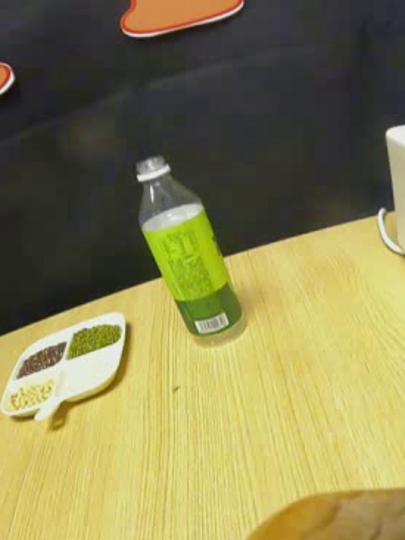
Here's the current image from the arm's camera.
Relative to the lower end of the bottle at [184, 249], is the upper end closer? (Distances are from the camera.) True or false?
true

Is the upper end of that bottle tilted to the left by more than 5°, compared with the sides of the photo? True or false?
true

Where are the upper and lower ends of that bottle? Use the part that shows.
[147, 158] and [222, 340]

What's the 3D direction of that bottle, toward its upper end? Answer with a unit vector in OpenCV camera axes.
(-0.33, -0.92, -0.23)

